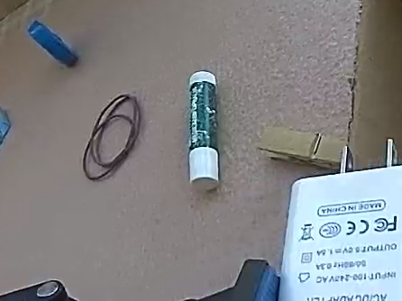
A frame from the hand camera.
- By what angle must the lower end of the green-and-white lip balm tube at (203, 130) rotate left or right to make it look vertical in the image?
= Turn it left by 1°
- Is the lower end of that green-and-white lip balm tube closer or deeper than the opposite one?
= Closer
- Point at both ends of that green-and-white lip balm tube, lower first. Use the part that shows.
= (204, 189) and (202, 71)
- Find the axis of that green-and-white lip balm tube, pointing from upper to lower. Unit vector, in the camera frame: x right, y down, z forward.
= x=0.02, y=0.87, z=-0.49
